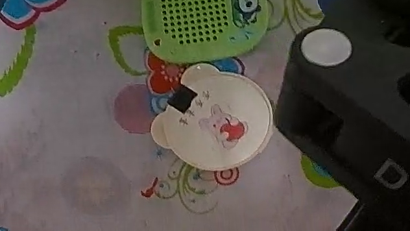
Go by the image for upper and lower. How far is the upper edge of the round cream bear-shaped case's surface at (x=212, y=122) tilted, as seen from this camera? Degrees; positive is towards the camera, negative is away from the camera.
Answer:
4
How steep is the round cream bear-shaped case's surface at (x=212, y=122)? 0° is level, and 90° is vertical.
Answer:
1°
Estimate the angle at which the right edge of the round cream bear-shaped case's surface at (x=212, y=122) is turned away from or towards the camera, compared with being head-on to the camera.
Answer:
6° away
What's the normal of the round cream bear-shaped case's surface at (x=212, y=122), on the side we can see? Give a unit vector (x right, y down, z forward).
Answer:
(0.09, 0.06, -0.99)
